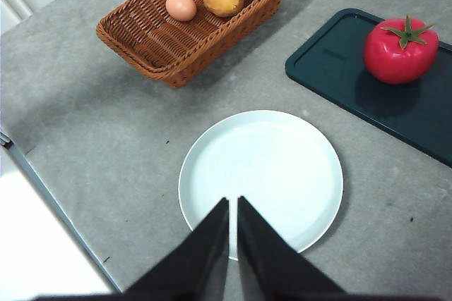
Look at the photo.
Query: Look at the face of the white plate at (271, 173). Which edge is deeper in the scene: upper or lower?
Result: the upper edge
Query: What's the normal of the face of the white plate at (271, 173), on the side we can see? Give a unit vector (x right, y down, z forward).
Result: (-0.20, -0.46, -0.86)
